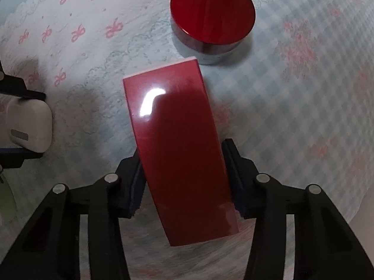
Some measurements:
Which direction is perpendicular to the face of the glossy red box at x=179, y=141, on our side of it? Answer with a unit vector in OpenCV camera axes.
(-0.01, 0.15, -0.99)
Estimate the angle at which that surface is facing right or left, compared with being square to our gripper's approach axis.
Left by 2°.
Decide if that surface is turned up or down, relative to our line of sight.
Down.
